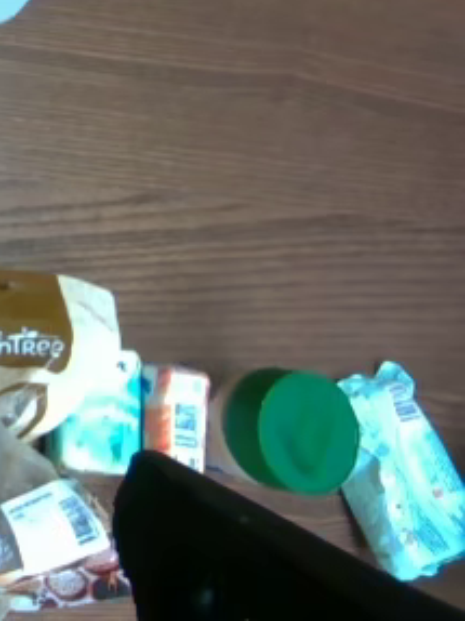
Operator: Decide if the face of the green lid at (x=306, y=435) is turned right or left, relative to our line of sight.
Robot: Right.
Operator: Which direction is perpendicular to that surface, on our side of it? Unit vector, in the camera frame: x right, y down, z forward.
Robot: x=0.68, y=-0.05, z=-0.73
